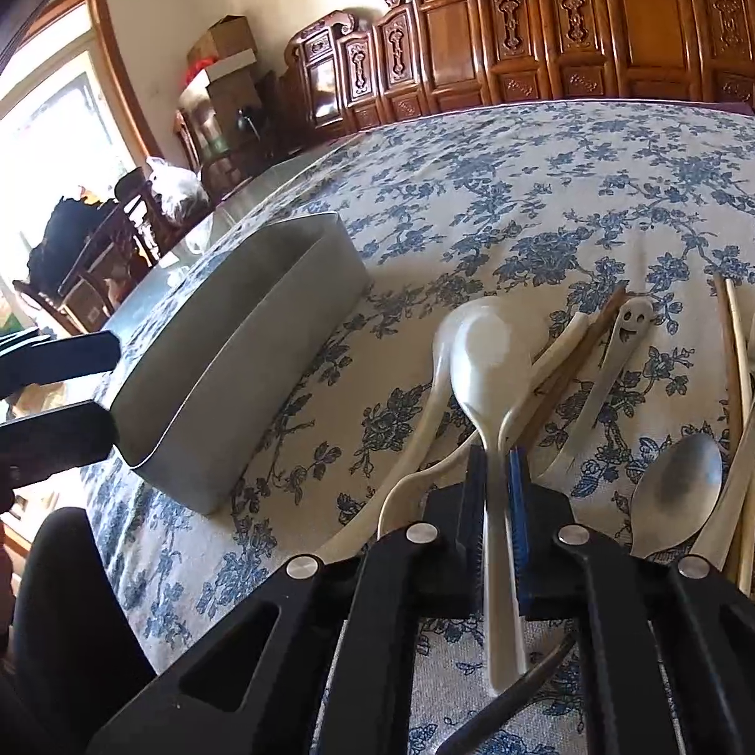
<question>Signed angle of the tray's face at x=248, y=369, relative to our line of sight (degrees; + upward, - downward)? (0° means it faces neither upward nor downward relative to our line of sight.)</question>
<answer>-11</answer>
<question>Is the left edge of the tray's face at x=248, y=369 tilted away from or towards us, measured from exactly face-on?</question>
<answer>Towards</answer>
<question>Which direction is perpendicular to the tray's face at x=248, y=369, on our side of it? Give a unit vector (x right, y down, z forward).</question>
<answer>x=0.78, y=0.16, z=-0.61</answer>
